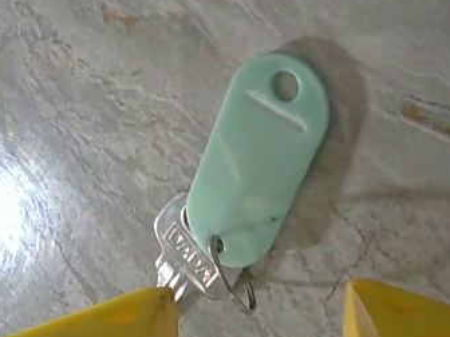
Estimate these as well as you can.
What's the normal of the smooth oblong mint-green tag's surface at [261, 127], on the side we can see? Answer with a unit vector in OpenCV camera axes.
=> x=-0.48, y=0.24, z=-0.84
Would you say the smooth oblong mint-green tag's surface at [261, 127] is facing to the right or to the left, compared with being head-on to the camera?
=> to the left
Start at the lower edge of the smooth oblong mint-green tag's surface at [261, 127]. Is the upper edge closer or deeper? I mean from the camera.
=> closer
